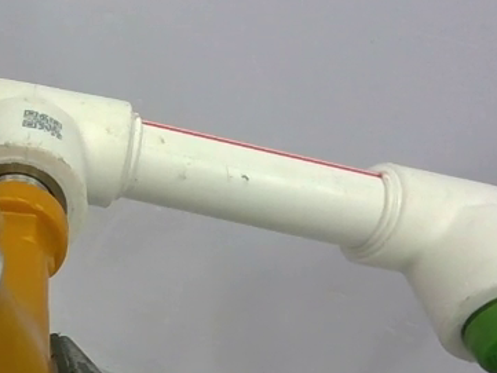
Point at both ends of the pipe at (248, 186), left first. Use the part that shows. (132, 158) and (380, 217)
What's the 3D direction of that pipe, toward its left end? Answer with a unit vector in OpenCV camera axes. [-0.90, -0.25, -0.37]
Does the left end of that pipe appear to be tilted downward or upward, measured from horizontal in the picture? up
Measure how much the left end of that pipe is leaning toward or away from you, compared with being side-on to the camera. toward by 22°
